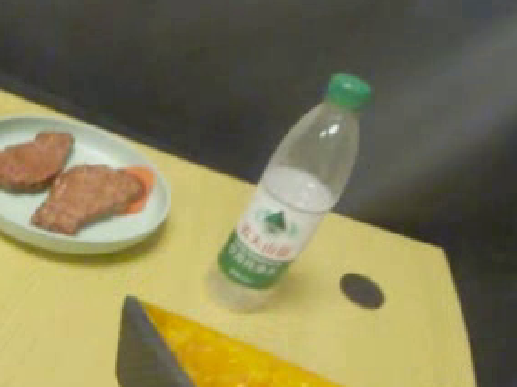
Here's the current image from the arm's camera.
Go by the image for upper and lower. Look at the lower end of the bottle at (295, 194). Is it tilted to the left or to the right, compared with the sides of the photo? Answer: Left
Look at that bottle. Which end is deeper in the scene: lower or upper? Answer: Lower
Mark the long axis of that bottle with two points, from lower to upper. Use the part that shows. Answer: (225, 306) and (353, 76)
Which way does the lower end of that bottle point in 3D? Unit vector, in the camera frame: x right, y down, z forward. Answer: (-0.39, 0.83, 0.40)
